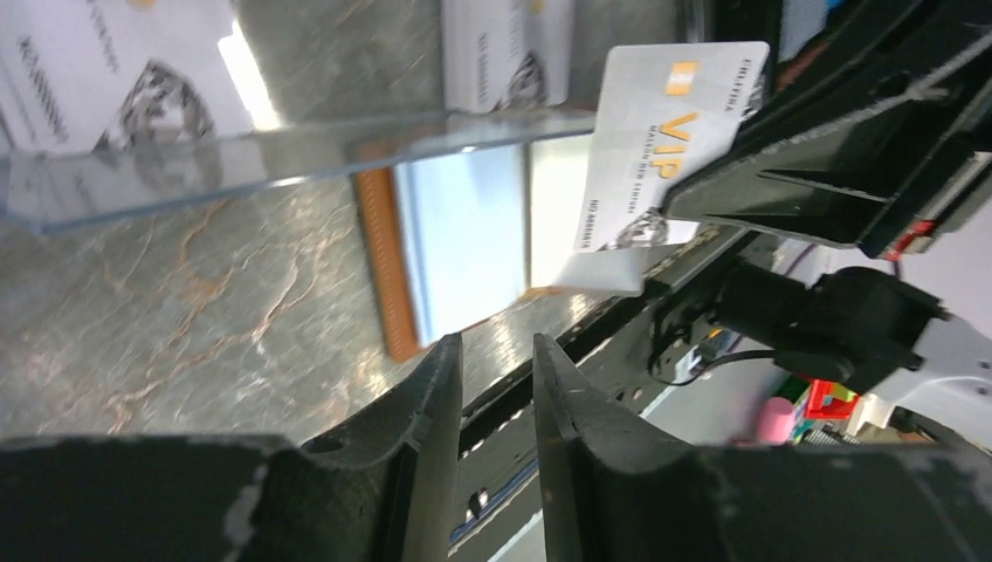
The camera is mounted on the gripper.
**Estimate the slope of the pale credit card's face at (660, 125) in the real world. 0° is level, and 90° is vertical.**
34°

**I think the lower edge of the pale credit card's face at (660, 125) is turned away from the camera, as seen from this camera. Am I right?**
yes

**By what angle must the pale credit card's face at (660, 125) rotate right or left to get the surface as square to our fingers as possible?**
turn it left by 11°

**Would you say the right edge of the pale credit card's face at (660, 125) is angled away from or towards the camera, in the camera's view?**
away

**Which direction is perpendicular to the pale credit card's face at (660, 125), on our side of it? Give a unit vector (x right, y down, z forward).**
(0.19, 0.72, -0.67)

